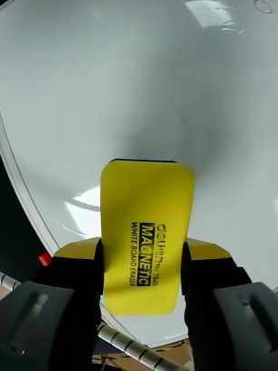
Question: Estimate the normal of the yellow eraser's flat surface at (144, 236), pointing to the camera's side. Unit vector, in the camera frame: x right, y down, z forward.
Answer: [-0.01, 0.17, -0.99]

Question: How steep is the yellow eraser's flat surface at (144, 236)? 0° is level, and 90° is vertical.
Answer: 4 degrees

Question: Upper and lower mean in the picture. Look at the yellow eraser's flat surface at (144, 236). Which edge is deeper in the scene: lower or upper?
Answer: Lower

